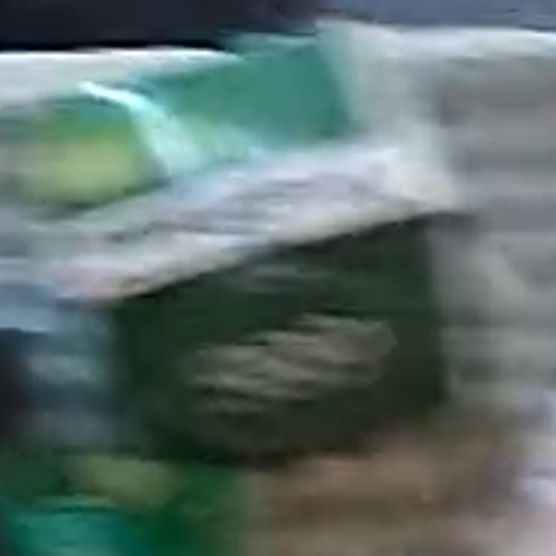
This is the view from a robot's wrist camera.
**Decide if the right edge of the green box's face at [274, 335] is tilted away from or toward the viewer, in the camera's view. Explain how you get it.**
Normal (right, down, forward): (0.21, 0.63, -0.75)
Result: Away

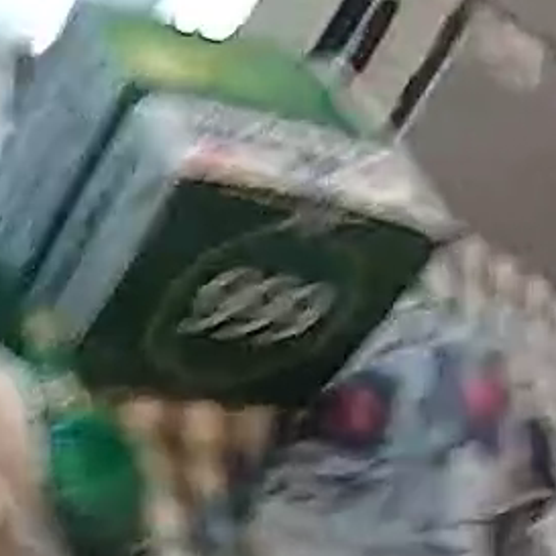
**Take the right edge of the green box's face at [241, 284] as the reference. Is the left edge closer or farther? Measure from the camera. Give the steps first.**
Normal (right, down, forward): (0.36, 0.69, -0.63)
Result: Closer

